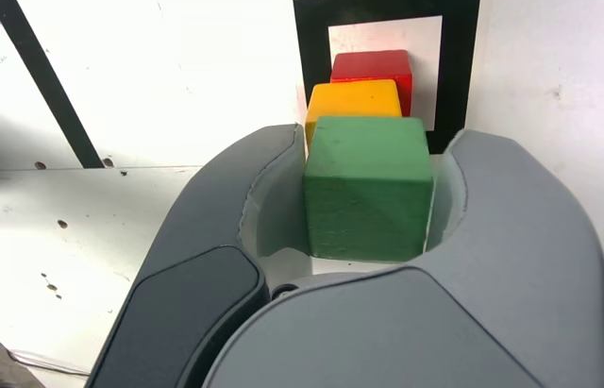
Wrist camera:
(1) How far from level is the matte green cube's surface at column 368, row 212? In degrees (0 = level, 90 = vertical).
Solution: 7°
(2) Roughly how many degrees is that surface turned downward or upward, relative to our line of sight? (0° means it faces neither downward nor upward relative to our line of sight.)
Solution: 35° down
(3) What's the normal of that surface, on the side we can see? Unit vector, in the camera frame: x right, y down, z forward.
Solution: x=-0.20, y=0.54, z=-0.82
